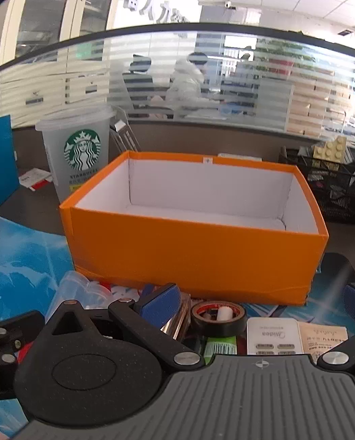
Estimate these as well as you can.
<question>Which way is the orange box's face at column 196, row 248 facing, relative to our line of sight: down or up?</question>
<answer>down</answer>
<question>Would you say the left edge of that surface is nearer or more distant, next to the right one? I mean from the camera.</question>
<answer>more distant</answer>
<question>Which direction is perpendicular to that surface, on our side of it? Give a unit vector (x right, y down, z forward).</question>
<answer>x=-0.25, y=0.51, z=-0.82</answer>
